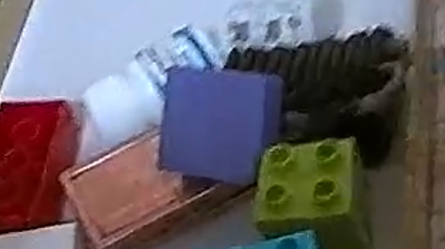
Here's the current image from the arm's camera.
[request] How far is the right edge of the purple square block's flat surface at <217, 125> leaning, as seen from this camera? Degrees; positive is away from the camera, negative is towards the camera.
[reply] -23
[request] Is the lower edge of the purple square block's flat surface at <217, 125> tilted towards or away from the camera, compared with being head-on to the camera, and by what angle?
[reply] away by 3°
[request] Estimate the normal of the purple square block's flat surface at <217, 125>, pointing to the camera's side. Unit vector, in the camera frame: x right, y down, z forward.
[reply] (-0.38, 0.04, -0.92)
